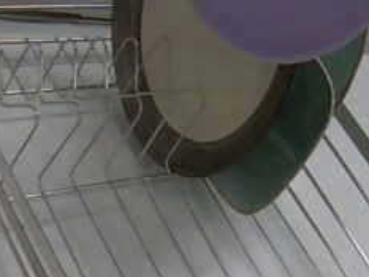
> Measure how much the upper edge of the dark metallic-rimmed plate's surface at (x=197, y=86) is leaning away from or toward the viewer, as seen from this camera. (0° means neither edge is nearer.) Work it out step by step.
Normal (right, down, forward): x=-0.74, y=0.13, z=-0.66
Result: toward the viewer by 6 degrees
